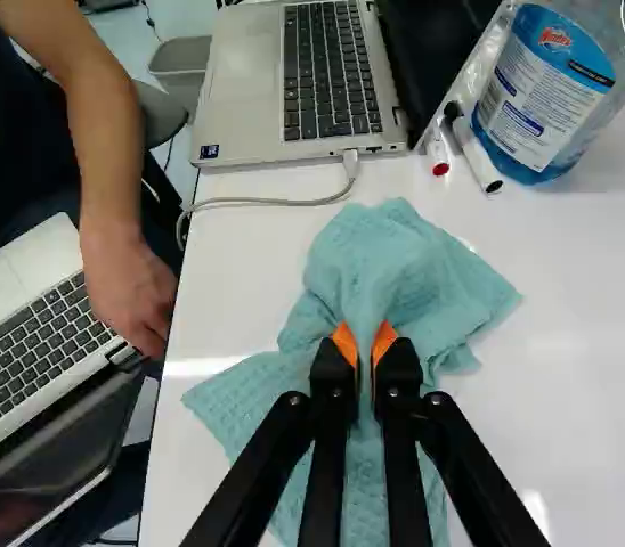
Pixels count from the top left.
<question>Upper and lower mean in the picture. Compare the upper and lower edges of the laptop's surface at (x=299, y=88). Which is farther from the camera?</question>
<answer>Upper.</answer>
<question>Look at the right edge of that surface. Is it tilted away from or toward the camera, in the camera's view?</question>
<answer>Toward.</answer>
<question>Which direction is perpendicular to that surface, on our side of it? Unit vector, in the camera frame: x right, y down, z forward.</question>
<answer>[-0.17, -0.41, -0.89]</answer>
